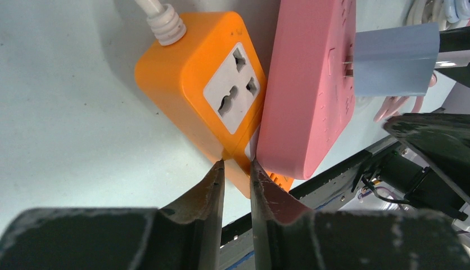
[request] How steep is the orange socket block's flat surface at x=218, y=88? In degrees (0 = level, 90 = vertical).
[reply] 20 degrees
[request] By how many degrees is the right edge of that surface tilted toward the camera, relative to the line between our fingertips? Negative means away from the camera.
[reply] -53
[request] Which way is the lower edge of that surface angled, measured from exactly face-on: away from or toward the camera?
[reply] away
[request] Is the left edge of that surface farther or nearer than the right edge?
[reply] nearer
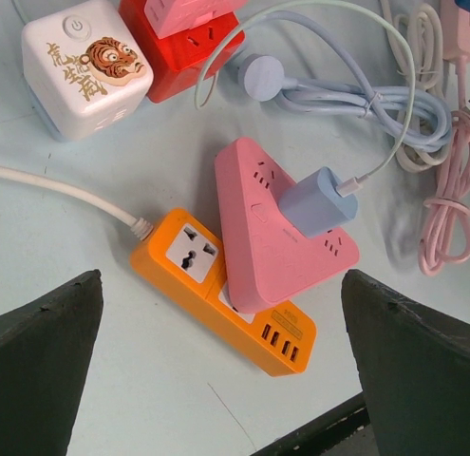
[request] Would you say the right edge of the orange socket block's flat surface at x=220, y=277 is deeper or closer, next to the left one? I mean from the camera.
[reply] deeper
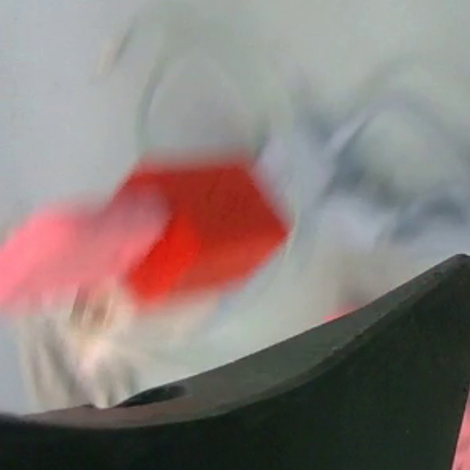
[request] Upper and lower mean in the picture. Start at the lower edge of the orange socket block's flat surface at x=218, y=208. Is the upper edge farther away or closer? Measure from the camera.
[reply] farther away
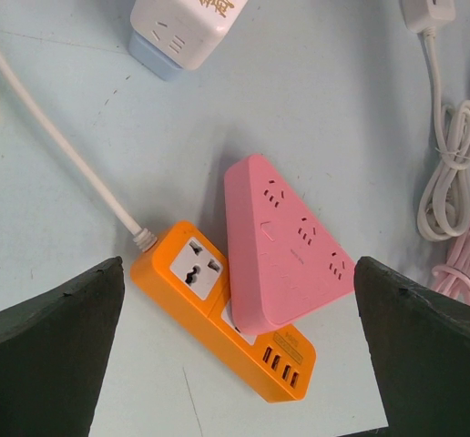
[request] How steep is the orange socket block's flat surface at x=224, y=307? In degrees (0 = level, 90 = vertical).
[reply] 21 degrees
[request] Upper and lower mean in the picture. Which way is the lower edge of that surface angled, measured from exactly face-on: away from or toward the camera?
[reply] toward
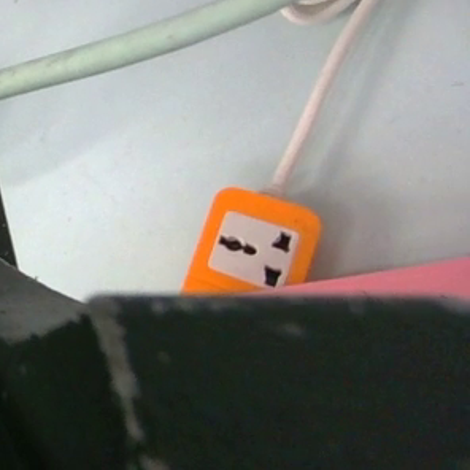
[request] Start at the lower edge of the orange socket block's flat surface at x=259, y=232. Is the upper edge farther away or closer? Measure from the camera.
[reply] farther away
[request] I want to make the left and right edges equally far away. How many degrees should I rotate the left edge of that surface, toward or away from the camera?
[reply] turn it away from the camera by 3 degrees
